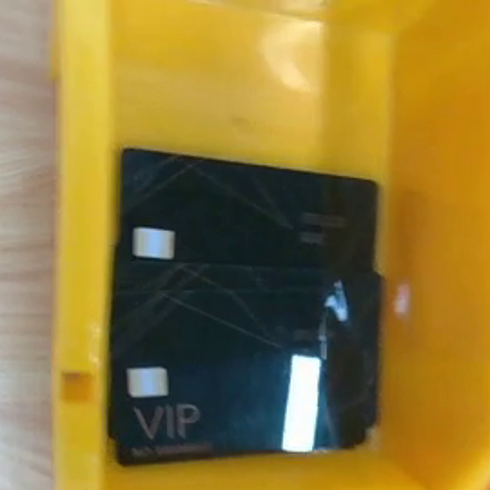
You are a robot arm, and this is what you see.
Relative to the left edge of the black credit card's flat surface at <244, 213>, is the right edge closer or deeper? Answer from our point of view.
Deeper.
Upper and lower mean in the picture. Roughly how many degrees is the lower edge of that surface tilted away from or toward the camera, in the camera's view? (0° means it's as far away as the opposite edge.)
8° toward.
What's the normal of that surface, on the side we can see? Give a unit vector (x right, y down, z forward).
[0.25, -0.10, -0.96]
